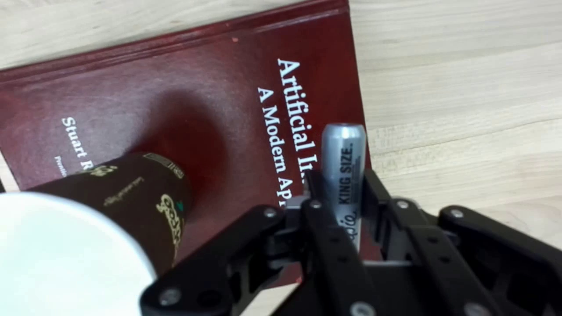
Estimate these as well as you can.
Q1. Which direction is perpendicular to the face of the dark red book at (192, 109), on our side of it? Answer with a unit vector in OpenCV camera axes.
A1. [0.03, 0.30, -0.95]

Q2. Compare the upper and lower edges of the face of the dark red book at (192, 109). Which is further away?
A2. Lower

